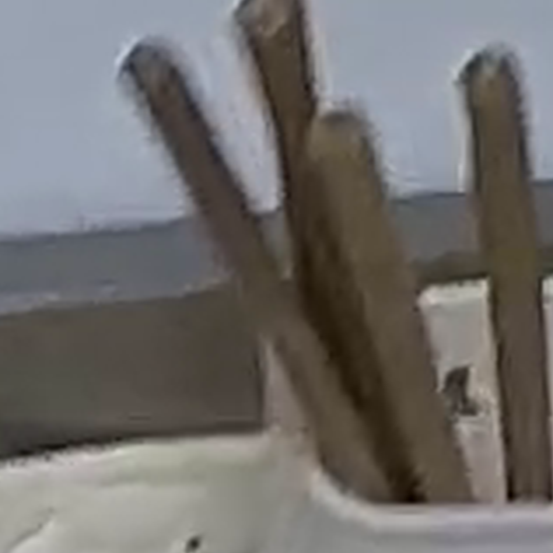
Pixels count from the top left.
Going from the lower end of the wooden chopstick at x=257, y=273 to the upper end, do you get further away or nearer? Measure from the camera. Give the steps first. Ends: upper x=138, y=45; lower x=376, y=501
Axis, lower to upper (right, down, forward): x=-0.32, y=-0.63, z=-0.71
Result: nearer
